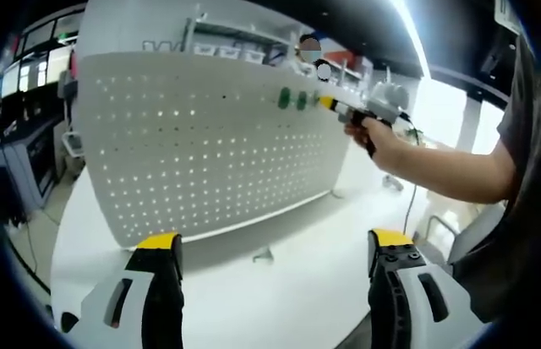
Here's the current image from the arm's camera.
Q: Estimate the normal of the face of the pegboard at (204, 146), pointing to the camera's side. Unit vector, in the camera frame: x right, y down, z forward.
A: [0.59, 0.47, -0.66]
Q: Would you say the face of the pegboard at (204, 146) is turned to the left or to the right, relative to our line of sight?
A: Right.
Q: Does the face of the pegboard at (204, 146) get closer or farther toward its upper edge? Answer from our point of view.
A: Closer.
